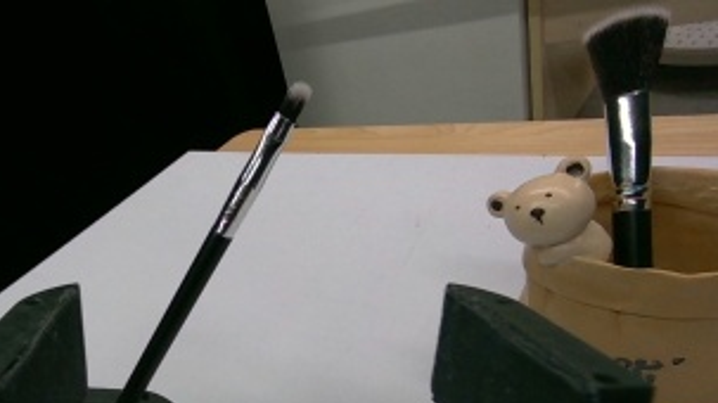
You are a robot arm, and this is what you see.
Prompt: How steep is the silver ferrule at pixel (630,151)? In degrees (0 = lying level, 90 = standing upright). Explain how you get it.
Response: Ends: lower (634,208); upper (626,93)
Axis, upper to lower (right, down, forward): (0.08, 0.99, -0.14)
Up: (-0.21, -0.84, -0.49)
Result: 51 degrees

